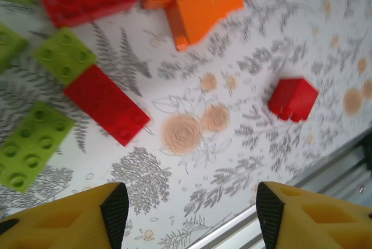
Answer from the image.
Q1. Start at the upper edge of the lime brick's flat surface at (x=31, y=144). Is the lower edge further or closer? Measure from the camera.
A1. further

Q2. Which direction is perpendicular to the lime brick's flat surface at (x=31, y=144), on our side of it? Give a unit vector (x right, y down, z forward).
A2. (0.38, 0.09, -0.92)

